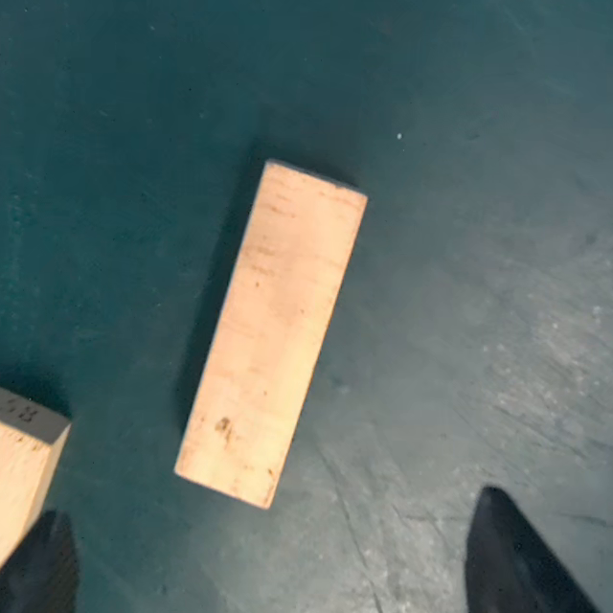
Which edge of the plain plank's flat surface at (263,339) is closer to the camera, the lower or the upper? Upper
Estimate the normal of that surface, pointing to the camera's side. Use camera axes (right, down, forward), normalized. [0.01, 0.25, -0.97]
